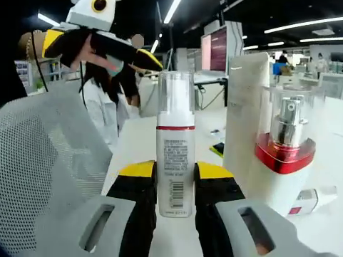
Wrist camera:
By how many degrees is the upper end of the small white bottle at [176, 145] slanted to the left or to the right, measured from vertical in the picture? 2° right.
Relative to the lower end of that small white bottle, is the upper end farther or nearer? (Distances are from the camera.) Nearer.
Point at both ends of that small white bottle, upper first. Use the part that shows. [178, 71] and [174, 217]
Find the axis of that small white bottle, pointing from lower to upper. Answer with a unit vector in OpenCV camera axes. x=0.03, y=-0.99, z=-0.13
